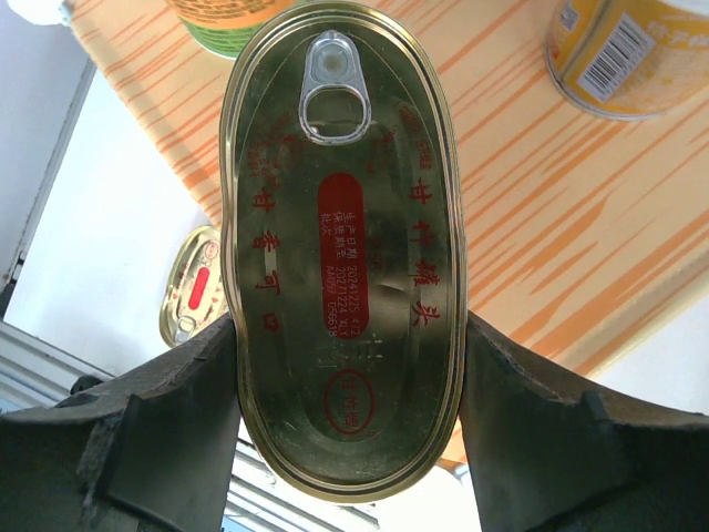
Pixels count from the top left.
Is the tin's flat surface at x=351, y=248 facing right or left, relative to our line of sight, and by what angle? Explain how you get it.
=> Normal (right, down, forward): (-0.02, 0.02, -1.00)
Result: left by 2°
